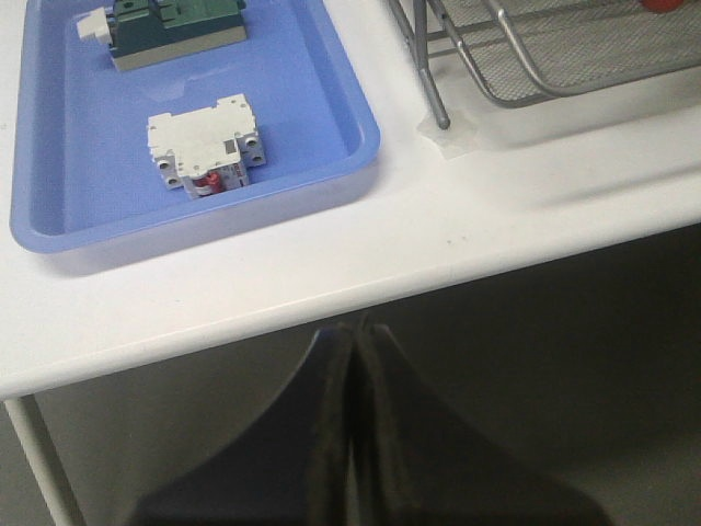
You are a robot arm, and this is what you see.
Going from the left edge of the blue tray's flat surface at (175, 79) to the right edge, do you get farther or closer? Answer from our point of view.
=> Closer
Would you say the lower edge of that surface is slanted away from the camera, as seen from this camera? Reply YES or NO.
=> NO
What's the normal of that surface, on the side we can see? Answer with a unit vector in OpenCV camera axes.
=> [-0.08, -0.49, -0.87]
